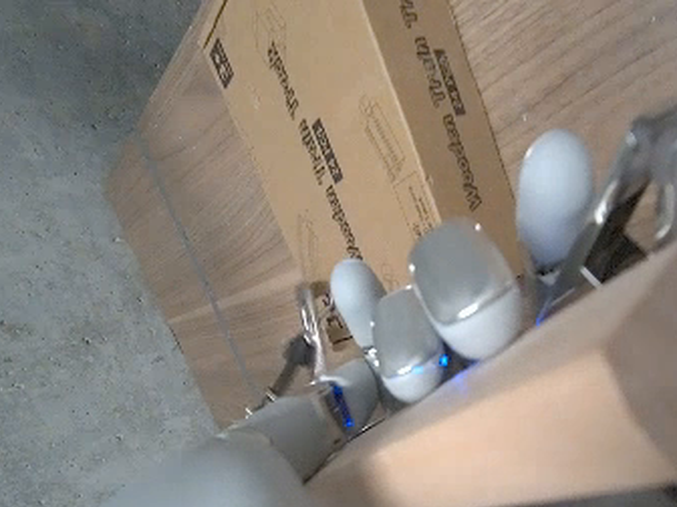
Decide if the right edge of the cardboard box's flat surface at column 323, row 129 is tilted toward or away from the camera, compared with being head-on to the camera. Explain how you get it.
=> Normal (right, down, forward): [-0.76, 0.25, -0.60]
Result: toward
